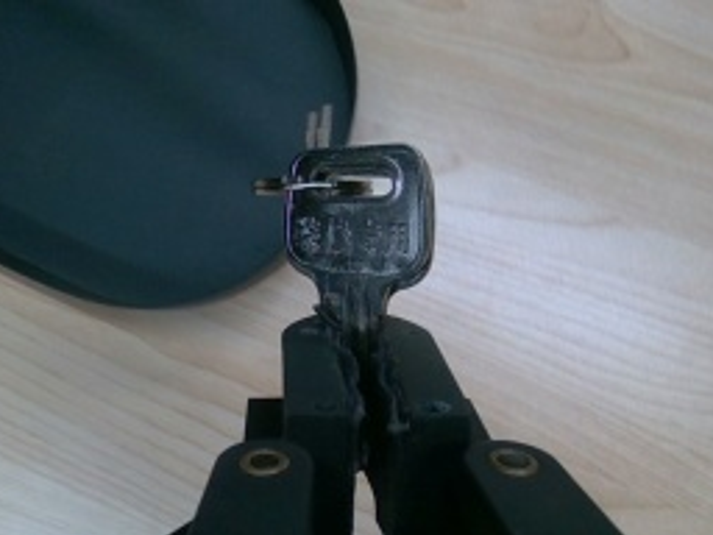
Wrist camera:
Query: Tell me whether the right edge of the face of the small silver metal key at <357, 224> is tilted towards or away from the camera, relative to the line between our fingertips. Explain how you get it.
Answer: Normal (right, down, forward): x=-0.05, y=0.04, z=-1.00
Line between the fingertips: x=1.00, y=0.01, z=0.09
Result: Towards
